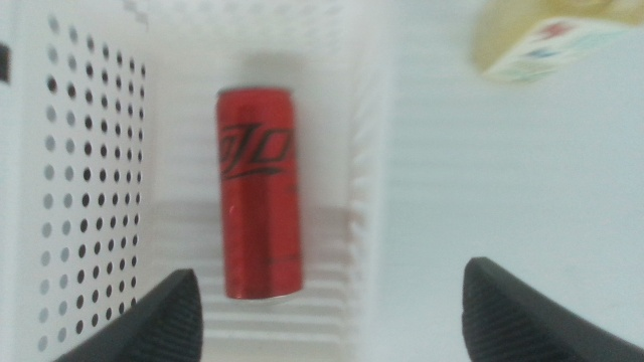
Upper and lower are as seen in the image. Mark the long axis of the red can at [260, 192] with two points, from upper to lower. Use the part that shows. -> [255, 87] and [266, 298]
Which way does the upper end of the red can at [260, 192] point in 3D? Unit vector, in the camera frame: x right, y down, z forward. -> (-0.05, -1.00, -0.01)
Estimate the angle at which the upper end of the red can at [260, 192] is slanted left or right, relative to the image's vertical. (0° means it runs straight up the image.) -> 3 degrees left
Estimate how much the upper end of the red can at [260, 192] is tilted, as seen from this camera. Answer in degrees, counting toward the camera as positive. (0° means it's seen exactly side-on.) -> 2
